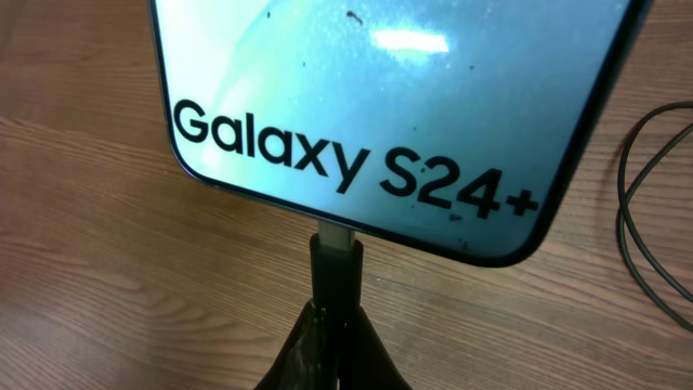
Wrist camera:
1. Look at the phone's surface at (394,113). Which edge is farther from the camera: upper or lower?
lower
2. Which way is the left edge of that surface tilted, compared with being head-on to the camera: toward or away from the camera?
away
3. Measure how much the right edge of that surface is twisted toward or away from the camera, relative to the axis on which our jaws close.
toward by 15 deg
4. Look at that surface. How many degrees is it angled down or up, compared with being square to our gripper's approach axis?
down by 3 deg
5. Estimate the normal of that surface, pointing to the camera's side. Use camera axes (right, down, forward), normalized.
x=-0.27, y=0.44, z=-0.86
